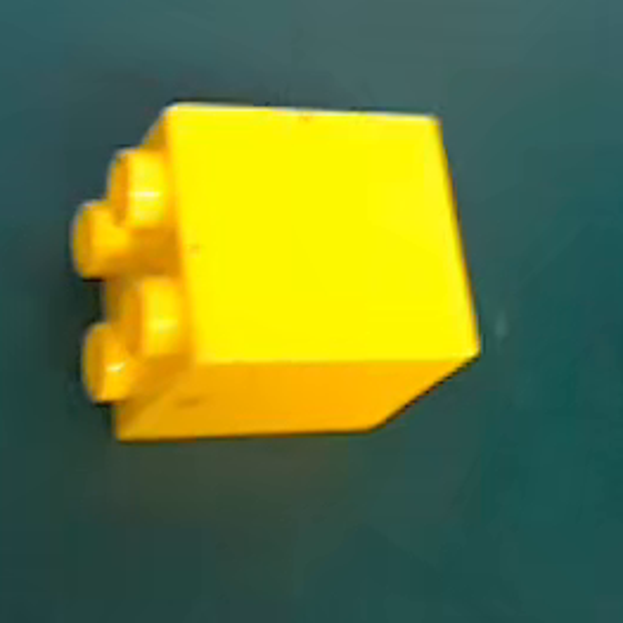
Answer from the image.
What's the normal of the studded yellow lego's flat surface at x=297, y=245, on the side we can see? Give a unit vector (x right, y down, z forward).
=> [0.41, -0.34, -0.85]
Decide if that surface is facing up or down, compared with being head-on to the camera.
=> Up
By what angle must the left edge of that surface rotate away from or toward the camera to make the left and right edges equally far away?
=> Turn it 26 degrees away from the camera
